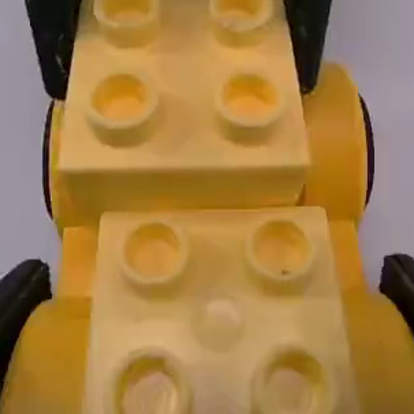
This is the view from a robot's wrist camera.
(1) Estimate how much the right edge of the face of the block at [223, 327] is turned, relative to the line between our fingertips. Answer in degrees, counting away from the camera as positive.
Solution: 3
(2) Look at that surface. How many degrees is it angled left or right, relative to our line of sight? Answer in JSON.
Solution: {"direction": "right", "degrees": 3}
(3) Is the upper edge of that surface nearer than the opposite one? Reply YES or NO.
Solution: NO
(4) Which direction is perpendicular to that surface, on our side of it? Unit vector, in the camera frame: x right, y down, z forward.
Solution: (0.03, -0.43, -0.90)
